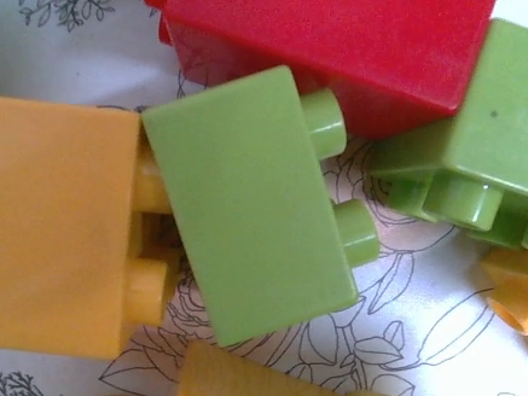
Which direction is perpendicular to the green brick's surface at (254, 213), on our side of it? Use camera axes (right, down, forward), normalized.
x=0.09, y=0.01, z=-1.00
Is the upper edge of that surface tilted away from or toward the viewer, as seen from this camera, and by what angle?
toward the viewer by 2 degrees
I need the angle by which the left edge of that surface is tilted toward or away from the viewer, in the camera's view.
toward the viewer by 4 degrees
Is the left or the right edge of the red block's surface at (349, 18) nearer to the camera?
the left edge
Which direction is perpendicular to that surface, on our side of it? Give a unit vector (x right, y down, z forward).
x=0.08, y=0.03, z=-1.00
